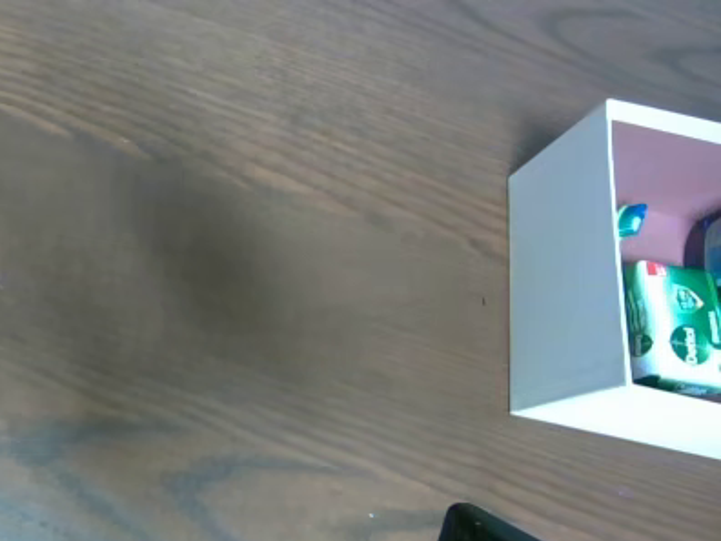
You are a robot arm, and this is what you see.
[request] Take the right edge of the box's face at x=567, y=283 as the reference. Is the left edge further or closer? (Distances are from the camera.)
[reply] further
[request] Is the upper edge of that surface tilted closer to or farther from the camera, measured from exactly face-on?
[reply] farther
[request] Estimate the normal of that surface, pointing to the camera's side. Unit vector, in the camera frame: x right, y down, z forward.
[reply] [-0.91, -0.23, -0.34]
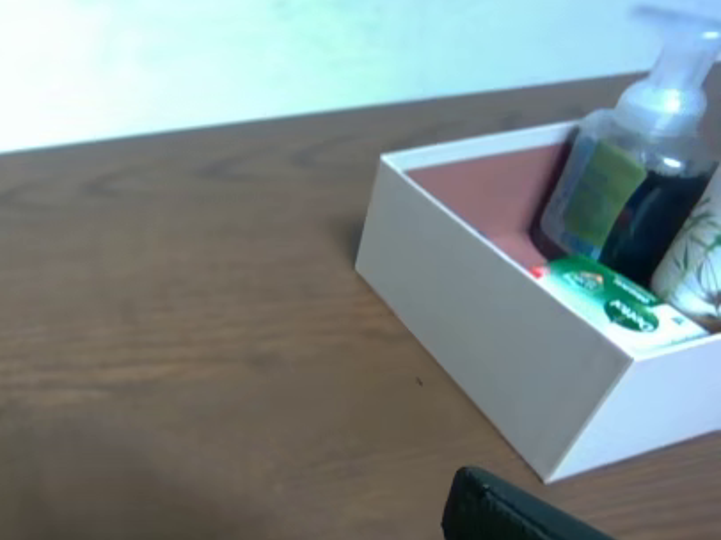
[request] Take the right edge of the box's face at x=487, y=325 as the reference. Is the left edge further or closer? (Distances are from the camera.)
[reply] further
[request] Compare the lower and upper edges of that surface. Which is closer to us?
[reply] upper
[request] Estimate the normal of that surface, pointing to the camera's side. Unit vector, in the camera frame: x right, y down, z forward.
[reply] [-0.84, 0.20, -0.50]
